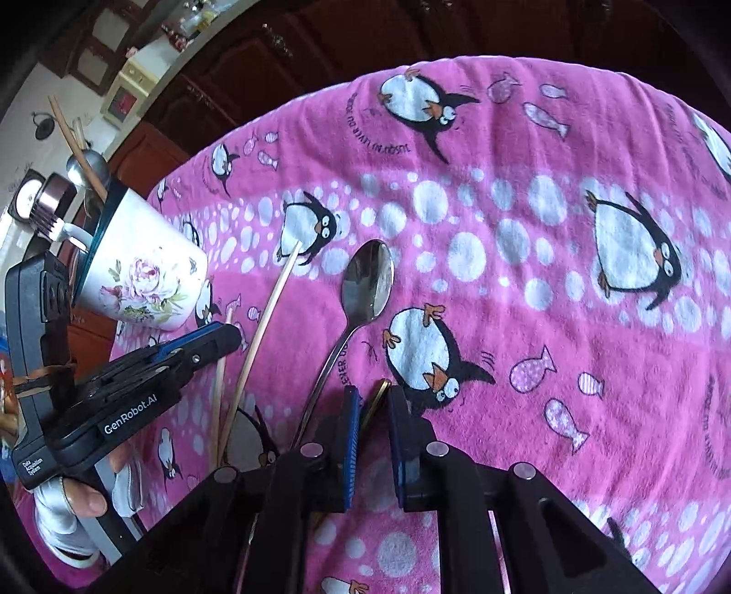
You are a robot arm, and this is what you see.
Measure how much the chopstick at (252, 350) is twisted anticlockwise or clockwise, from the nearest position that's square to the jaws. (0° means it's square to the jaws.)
22° clockwise
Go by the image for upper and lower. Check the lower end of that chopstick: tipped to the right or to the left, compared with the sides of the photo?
left
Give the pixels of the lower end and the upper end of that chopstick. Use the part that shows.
(217, 463) and (299, 241)
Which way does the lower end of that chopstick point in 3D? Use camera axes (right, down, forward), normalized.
x=-0.35, y=0.91, z=-0.23
